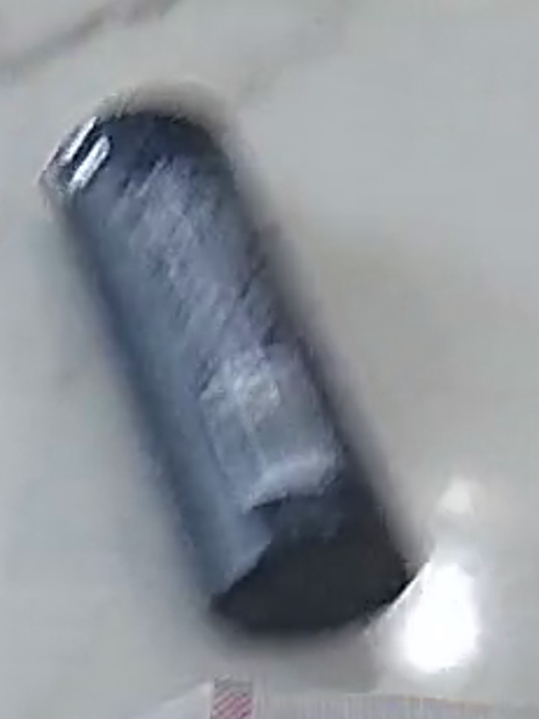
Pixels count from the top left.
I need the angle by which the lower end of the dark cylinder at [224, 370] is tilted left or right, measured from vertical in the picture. 21° right
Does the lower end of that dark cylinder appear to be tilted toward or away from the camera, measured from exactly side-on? Toward the camera
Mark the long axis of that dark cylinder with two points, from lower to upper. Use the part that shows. [326, 640] and [122, 101]
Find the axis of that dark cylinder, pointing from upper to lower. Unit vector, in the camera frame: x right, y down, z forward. x=0.28, y=0.71, z=-0.65
